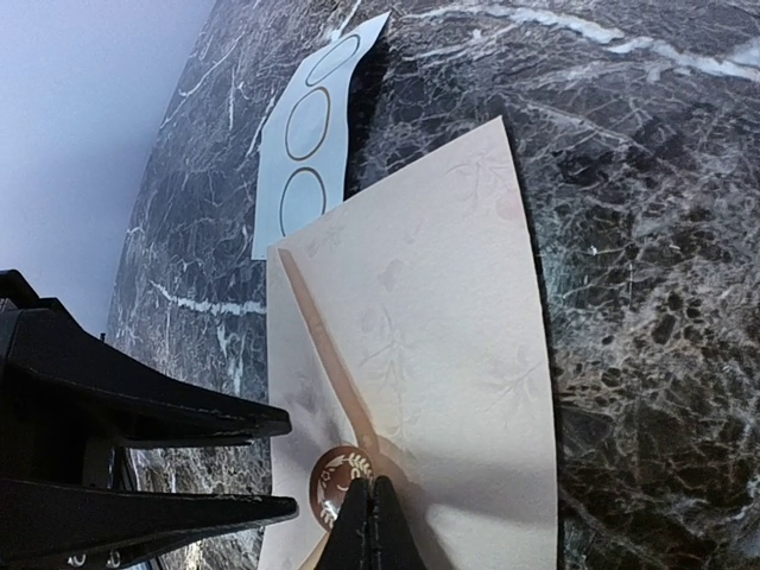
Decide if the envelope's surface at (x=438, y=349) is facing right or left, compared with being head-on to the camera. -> Left
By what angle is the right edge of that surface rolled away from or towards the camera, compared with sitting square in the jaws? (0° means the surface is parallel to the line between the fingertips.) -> 45° towards the camera
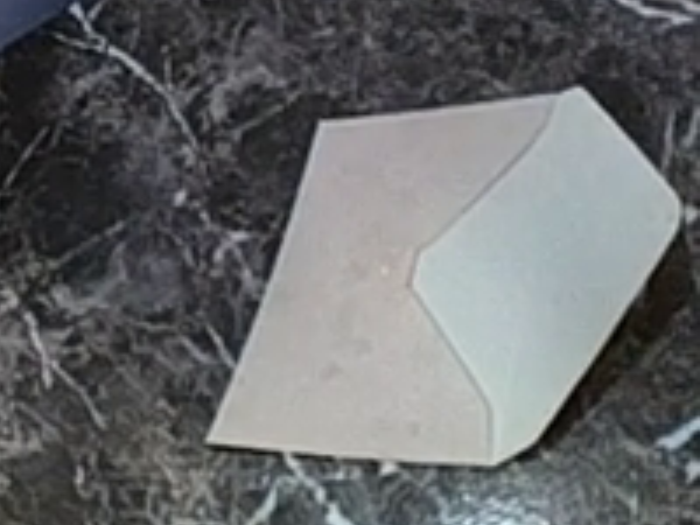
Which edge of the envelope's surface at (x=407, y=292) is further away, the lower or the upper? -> The upper edge
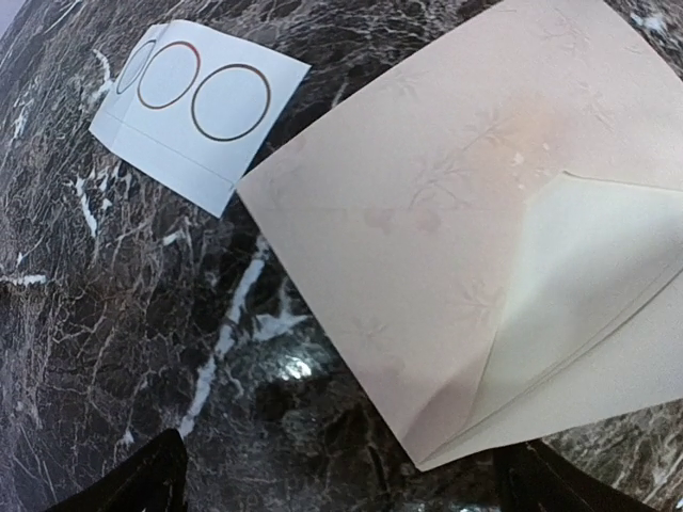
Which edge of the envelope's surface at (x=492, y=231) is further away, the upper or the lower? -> The upper edge
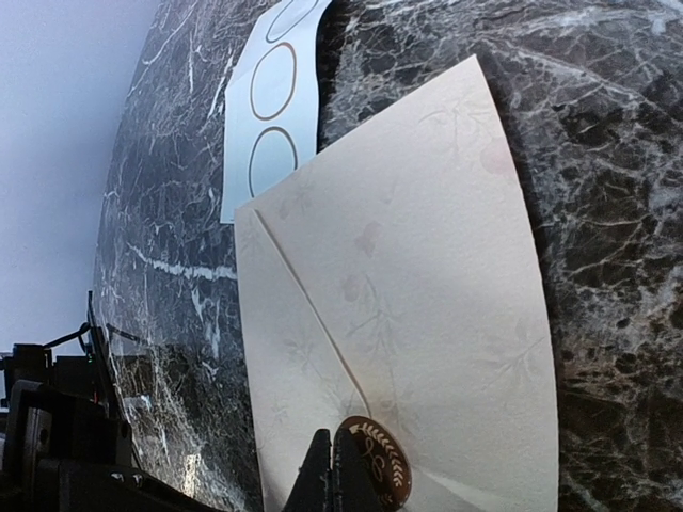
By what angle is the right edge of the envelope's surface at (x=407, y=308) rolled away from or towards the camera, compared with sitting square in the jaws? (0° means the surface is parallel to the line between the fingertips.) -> 46° towards the camera
